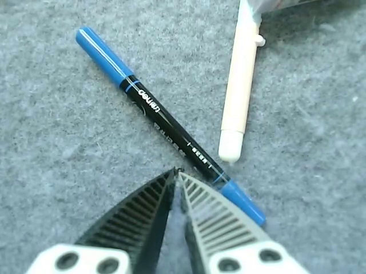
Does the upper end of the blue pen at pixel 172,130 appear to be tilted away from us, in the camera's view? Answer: Yes
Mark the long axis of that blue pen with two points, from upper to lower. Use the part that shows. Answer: 79,29 and 261,225
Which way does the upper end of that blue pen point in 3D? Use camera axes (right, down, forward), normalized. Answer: (-0.68, -0.73, 0.12)
